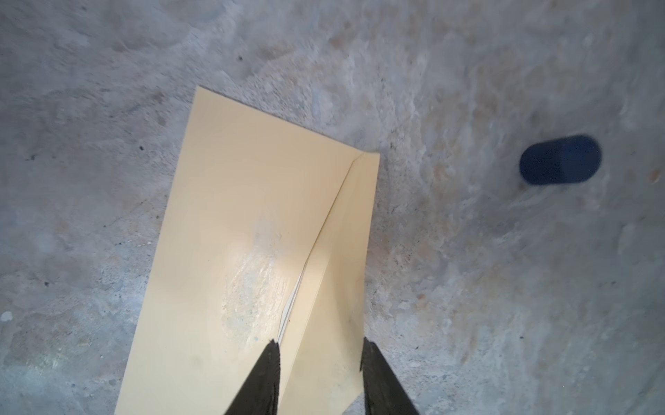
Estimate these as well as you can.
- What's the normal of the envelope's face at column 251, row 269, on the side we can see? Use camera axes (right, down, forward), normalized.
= [0.06, 0.05, -1.00]
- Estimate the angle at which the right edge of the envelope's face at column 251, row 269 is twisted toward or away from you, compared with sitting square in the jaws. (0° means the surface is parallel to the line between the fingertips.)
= 0°
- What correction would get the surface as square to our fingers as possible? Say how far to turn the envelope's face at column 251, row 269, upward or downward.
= turn it 20° downward
